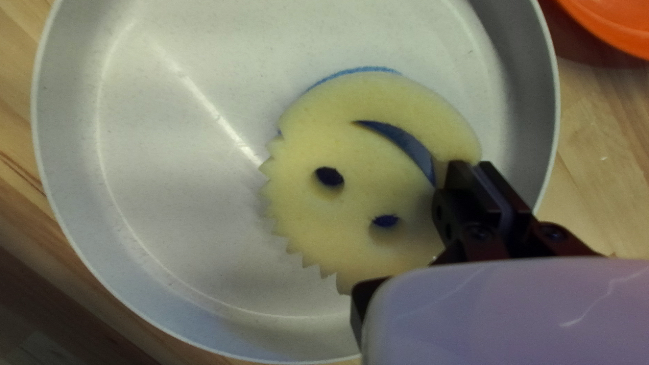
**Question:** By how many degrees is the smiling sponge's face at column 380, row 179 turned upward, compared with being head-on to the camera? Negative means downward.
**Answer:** -23

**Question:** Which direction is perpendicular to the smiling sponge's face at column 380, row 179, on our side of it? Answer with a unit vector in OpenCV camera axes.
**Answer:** x=-0.17, y=0.40, z=-0.90

